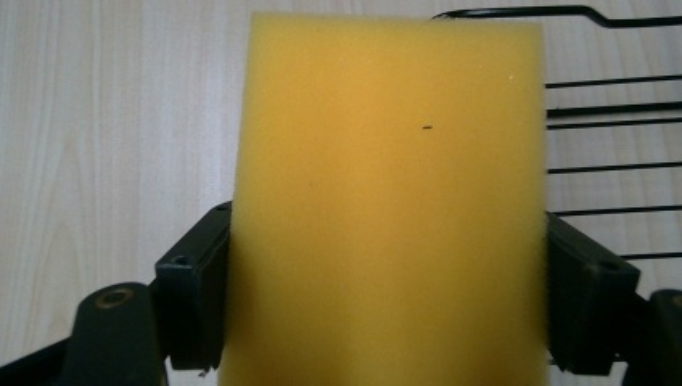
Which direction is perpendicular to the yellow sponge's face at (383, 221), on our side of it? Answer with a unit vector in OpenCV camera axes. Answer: (0.02, -0.03, -1.00)
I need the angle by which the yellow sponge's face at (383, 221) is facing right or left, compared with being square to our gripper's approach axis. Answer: Right by 1 degree
